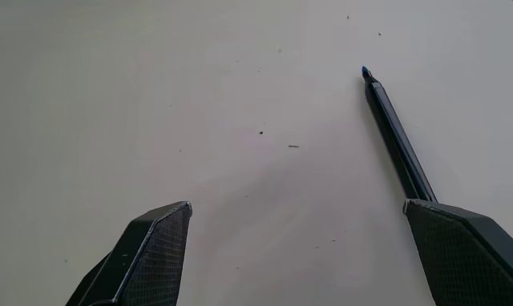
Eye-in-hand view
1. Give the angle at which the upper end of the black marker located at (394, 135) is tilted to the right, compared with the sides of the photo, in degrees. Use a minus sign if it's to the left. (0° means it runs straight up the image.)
-23
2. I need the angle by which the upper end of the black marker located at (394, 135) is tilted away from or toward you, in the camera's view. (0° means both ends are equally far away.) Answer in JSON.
{"direction": "away", "degrees": 32}
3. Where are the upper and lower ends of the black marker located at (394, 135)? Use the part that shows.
(364, 66) and (424, 205)
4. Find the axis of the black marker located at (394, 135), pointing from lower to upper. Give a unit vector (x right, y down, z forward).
[-0.14, -0.81, 0.56]
